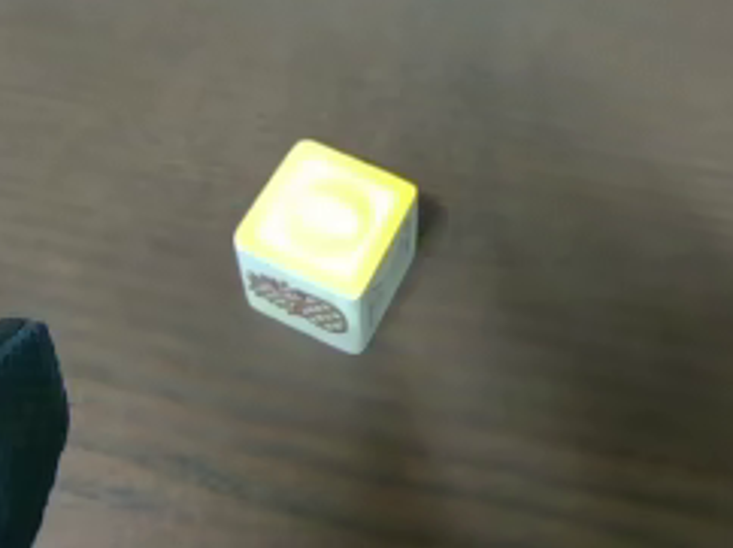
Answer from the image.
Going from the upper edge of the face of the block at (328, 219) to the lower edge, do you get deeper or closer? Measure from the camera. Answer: closer
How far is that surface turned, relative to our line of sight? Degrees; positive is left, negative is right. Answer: 7
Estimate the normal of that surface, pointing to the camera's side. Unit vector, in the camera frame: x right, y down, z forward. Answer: [-0.07, -0.42, -0.91]
